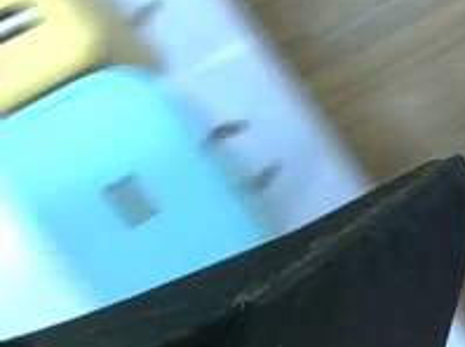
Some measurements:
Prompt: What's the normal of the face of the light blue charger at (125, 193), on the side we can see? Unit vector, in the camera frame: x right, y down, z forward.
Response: x=-0.19, y=0.07, z=-0.98

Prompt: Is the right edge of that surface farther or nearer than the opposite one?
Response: nearer

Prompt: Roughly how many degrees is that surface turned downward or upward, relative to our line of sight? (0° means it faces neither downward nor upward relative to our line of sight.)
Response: 5 deg downward

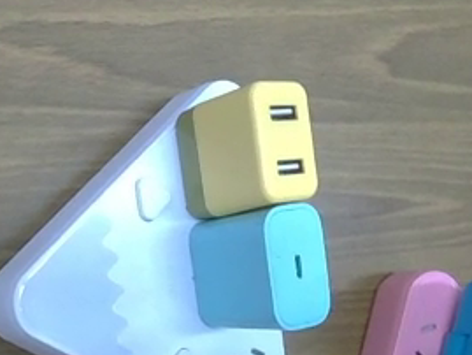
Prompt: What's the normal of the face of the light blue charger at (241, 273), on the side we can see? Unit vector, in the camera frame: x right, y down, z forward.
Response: x=-0.73, y=0.05, z=-0.68

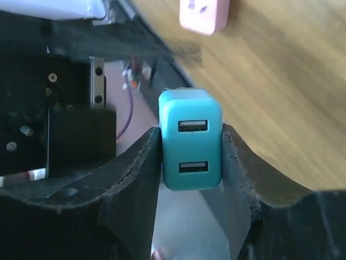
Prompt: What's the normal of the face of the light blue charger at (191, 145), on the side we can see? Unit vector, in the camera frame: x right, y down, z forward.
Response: x=-0.04, y=0.24, z=-0.97

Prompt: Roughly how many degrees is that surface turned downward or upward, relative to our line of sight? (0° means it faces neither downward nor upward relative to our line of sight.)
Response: 17 deg downward

